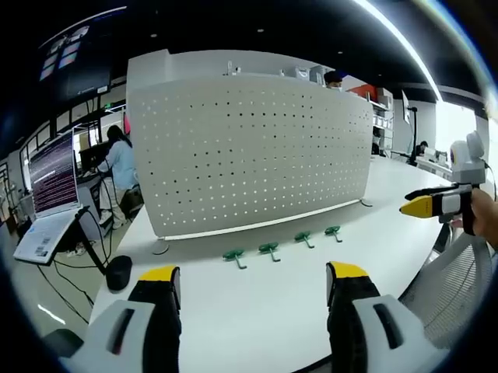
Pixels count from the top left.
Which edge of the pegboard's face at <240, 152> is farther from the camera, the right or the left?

The right edge

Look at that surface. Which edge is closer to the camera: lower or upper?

The upper edge

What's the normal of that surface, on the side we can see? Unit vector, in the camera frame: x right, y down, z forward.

(0.26, 0.33, -0.91)

